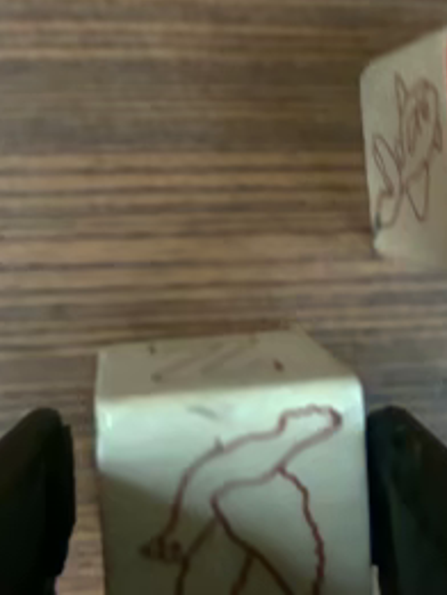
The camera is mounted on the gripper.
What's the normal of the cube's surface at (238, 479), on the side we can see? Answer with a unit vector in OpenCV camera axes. [0.07, 0.14, -0.99]
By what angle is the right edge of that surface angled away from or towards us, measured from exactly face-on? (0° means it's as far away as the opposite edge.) 6 degrees away
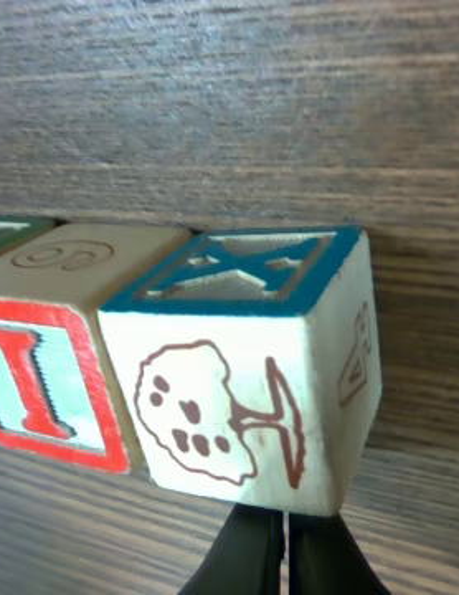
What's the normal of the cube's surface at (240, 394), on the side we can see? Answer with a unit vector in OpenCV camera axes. [-0.39, 0.42, -0.82]
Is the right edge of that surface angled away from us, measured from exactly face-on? no
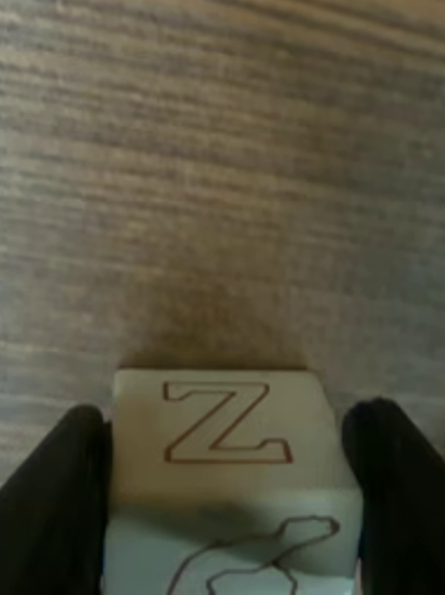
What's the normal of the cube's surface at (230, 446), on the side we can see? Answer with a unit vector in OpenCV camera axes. [0.04, -0.94, -0.34]
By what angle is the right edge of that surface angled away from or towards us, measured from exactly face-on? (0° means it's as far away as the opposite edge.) 5 degrees away
